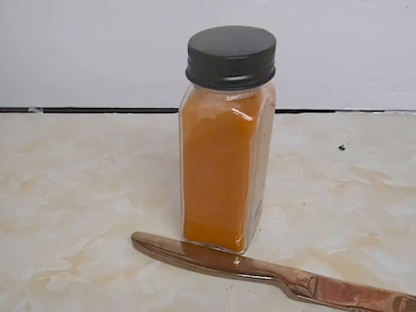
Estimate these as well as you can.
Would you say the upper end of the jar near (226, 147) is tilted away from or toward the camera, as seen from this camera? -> toward
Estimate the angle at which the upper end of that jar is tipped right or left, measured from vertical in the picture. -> 3° right
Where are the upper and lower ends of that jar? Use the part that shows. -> (233, 26) and (219, 252)
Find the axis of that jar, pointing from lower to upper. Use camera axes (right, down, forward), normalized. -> (0.02, -0.92, -0.40)
